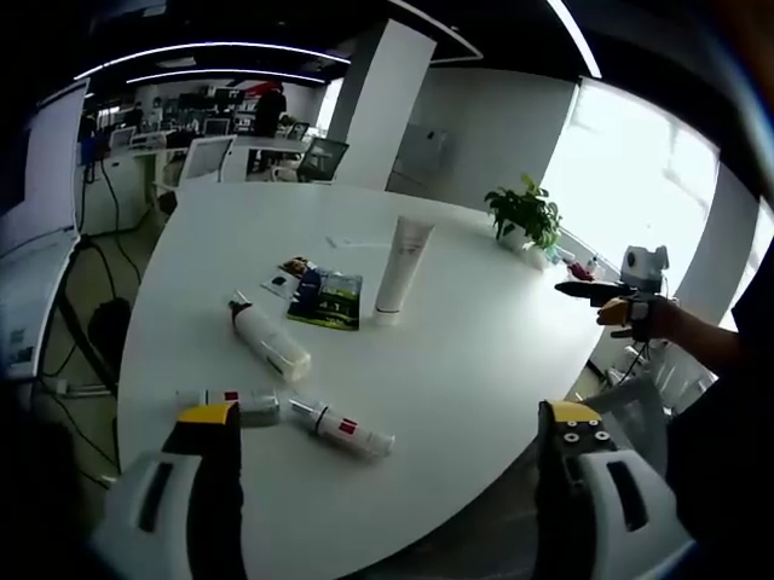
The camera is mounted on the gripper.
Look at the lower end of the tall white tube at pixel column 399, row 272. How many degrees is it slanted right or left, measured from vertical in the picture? left by 17°
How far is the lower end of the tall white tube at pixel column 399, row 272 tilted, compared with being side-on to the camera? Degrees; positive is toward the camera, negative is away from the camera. -28
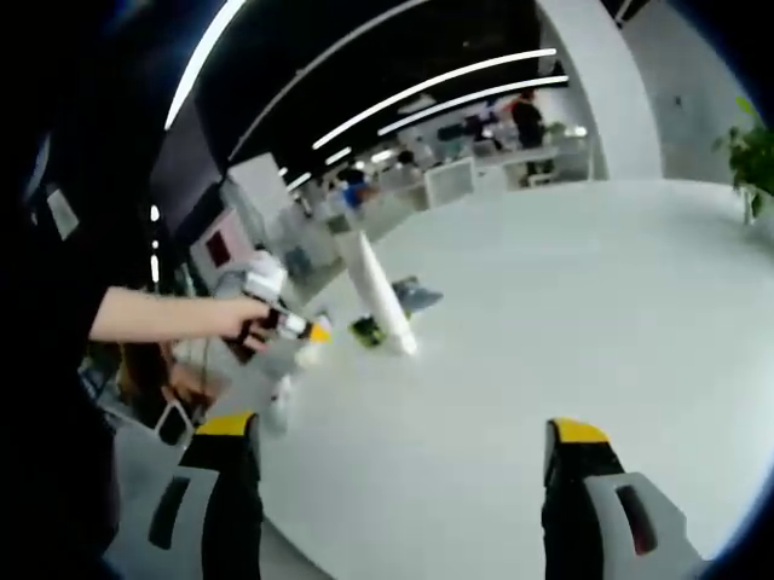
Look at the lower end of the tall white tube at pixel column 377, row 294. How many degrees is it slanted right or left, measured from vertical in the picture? right by 29°
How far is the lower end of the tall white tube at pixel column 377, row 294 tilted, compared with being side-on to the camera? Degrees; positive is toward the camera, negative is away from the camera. -23
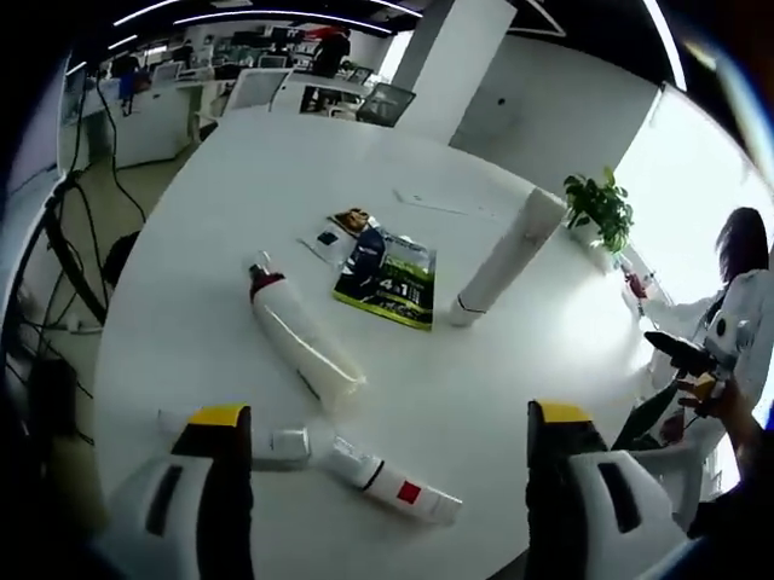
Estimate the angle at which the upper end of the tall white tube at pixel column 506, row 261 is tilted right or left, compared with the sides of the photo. right by 38°
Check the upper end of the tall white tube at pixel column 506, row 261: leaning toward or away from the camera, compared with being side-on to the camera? toward
